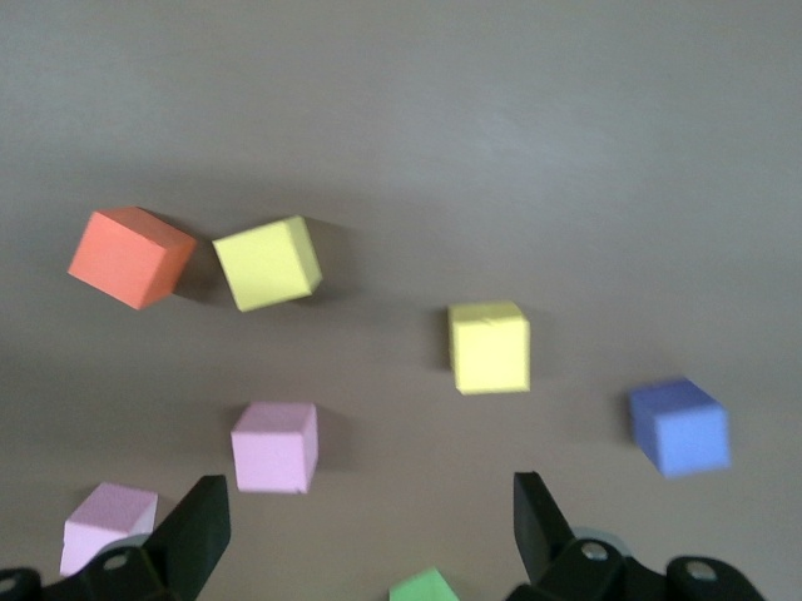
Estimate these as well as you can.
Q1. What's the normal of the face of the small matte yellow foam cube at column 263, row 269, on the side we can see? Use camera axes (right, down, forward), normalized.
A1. [-0.02, 0.27, -0.96]

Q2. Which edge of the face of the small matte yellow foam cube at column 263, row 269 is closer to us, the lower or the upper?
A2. Upper.

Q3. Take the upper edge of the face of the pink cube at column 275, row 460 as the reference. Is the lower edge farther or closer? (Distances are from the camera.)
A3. Farther.

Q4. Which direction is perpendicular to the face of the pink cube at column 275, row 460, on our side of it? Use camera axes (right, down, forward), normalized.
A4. [0.00, 0.25, -0.97]

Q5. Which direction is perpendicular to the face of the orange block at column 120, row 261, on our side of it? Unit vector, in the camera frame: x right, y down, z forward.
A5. [-0.03, 0.26, -0.97]

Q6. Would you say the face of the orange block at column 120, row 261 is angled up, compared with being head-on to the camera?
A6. No.

